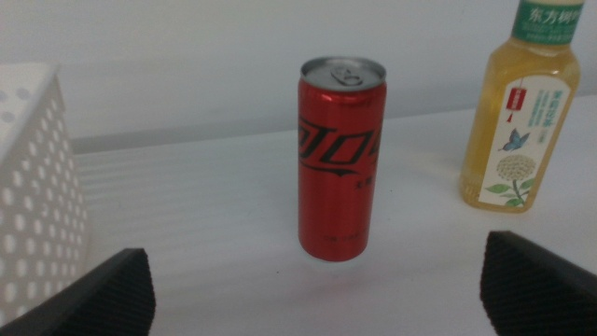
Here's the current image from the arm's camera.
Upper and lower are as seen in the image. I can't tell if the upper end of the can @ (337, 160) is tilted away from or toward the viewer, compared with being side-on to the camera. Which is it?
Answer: Toward.
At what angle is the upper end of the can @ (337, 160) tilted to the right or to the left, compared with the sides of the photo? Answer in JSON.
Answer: {"direction": "right", "degrees": 3}
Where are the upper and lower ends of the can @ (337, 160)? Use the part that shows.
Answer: (343, 57) and (331, 261)
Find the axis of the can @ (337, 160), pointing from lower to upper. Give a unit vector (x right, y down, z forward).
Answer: [0.00, -0.84, -0.54]
